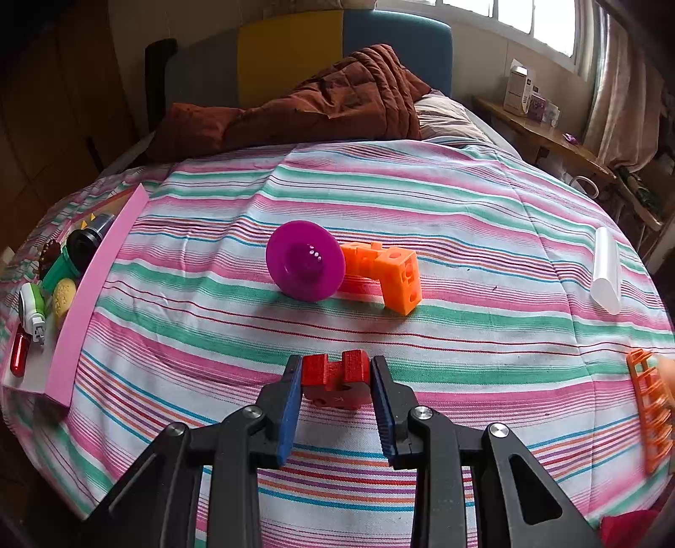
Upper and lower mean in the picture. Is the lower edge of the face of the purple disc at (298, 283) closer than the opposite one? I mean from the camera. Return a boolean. false
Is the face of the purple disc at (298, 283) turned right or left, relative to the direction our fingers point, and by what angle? left by 12°
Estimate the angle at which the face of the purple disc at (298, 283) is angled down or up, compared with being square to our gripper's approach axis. down by 12°
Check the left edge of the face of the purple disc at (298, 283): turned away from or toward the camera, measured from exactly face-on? away
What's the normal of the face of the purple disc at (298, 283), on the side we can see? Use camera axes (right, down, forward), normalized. x=-0.20, y=0.38, z=-0.90
